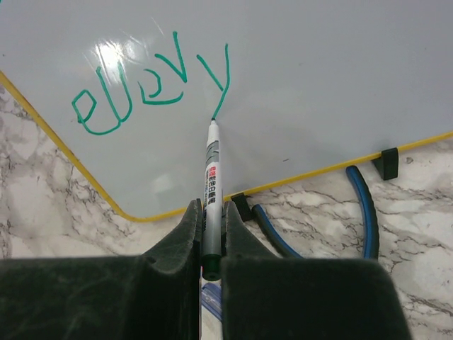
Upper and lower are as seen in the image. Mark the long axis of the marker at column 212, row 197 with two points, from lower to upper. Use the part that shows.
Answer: column 212, row 280 and column 213, row 118
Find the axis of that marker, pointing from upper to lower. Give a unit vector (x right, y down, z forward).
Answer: x=0.04, y=0.52, z=-0.85
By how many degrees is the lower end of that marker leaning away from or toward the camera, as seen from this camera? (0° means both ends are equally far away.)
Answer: 59 deg toward the camera
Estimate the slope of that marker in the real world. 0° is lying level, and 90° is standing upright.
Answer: 31 deg
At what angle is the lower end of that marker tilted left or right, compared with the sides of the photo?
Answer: 0 deg
